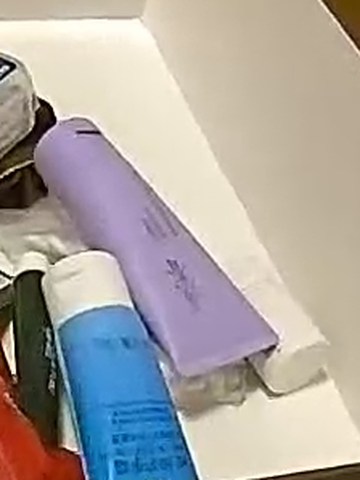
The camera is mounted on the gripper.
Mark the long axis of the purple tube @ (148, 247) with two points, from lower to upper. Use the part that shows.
(240, 372) and (54, 124)
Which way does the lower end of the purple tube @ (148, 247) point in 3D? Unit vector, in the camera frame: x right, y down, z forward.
x=0.57, y=0.73, z=-0.37
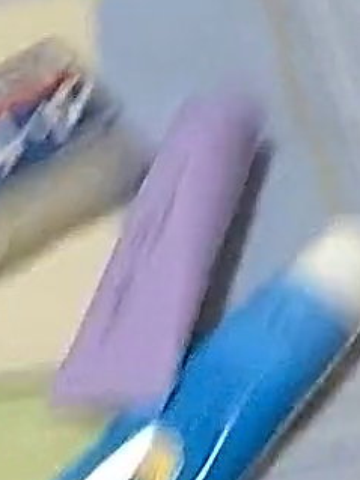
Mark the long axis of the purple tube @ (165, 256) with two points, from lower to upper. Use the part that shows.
(102, 422) and (229, 89)
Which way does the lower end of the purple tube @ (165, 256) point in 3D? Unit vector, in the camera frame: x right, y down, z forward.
x=-0.31, y=0.83, z=-0.47
